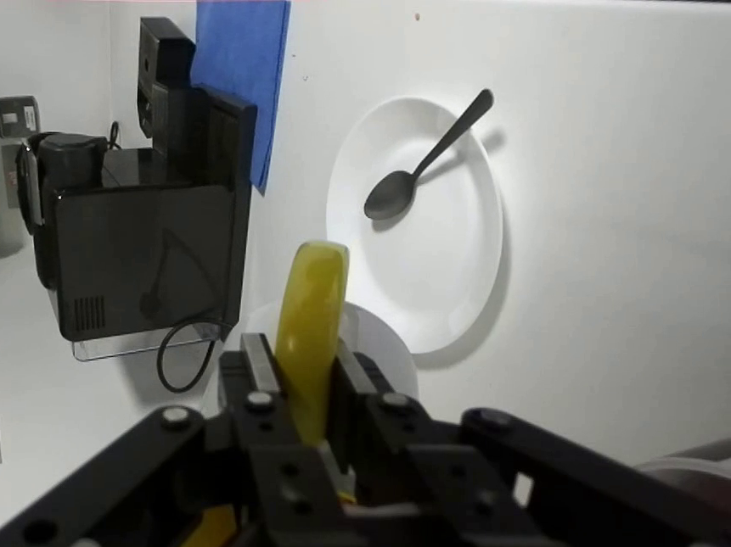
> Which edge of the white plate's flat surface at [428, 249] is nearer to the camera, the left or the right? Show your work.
Normal (right, down, forward): [-0.80, 0.10, -0.59]
Result: Right
